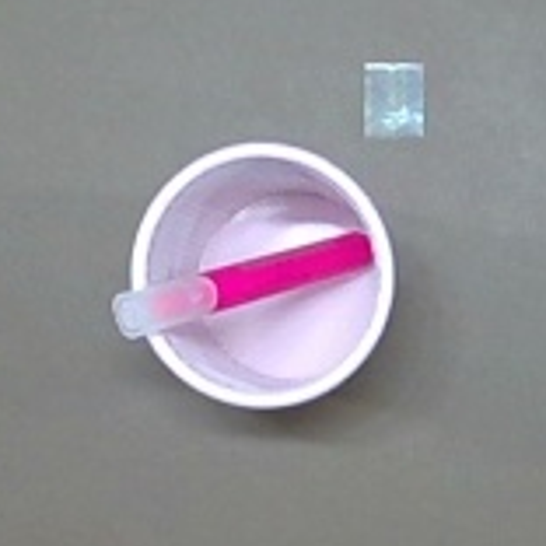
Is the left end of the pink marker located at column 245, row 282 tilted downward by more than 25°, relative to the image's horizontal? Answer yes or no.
no
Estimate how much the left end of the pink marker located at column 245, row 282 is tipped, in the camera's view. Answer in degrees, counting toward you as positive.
43
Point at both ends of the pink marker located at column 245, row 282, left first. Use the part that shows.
column 115, row 319 and column 372, row 246
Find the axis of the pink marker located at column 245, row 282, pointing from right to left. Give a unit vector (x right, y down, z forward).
x=-0.69, y=0.20, z=-0.69
